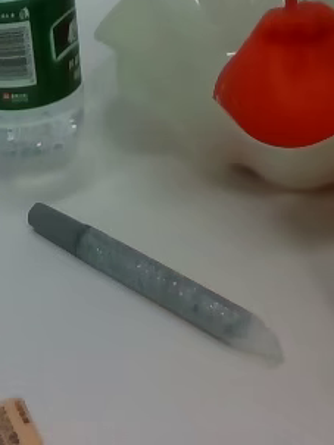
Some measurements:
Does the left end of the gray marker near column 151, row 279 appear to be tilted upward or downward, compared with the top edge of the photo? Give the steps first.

Ends: left column 29, row 211; right column 285, row 353
Result: Up

